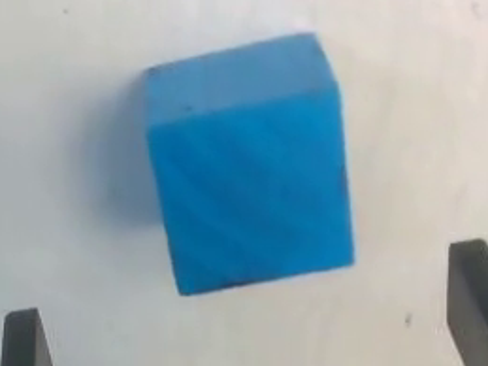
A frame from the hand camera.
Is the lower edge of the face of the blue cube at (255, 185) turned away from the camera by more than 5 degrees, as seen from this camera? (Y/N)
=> Y
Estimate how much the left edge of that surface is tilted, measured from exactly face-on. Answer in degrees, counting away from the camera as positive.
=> -4
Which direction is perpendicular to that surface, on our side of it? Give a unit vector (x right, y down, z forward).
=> x=0.06, y=0.36, z=-0.93
